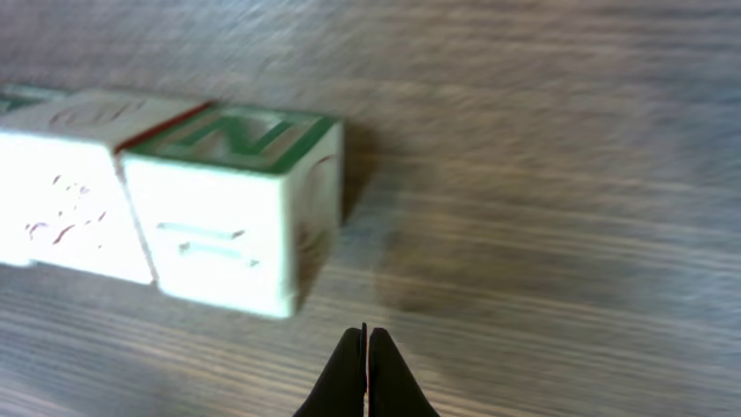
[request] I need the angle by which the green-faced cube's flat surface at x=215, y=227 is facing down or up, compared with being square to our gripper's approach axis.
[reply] down by 4°
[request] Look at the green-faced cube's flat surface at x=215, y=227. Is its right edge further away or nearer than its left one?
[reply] nearer
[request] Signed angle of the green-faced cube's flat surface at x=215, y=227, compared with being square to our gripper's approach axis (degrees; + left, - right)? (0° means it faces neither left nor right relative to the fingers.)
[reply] 11
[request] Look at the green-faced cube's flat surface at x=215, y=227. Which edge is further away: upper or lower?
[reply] lower
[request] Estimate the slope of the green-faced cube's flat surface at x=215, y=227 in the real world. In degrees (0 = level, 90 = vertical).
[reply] 3°
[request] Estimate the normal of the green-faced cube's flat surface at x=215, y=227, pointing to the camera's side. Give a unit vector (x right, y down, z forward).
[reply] (-0.19, 0.48, -0.86)
